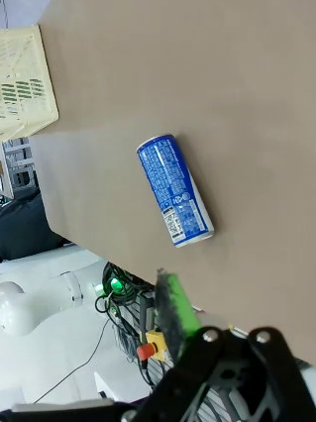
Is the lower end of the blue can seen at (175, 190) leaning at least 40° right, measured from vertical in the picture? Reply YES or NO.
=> NO
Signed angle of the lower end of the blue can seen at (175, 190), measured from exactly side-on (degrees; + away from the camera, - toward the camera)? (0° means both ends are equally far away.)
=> -11
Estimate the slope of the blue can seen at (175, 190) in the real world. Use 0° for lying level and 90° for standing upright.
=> 1°
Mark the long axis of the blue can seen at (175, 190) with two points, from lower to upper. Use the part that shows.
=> (195, 243) and (153, 137)
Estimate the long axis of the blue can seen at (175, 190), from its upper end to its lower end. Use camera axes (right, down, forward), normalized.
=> [0.35, 0.92, -0.15]
